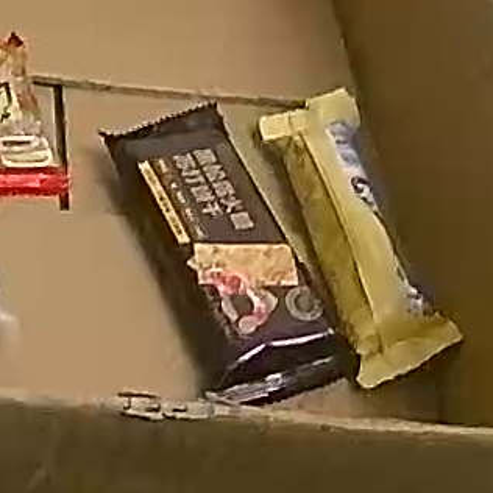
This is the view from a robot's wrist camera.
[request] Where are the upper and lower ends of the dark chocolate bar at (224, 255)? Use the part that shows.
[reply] (150, 108) and (292, 404)
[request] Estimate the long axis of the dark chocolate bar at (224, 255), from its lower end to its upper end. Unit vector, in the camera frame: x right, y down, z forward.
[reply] (-0.40, -0.78, 0.48)
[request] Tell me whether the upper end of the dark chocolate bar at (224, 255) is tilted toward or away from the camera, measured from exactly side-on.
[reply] Away
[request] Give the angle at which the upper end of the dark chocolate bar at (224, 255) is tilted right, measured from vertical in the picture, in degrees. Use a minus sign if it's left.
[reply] -26
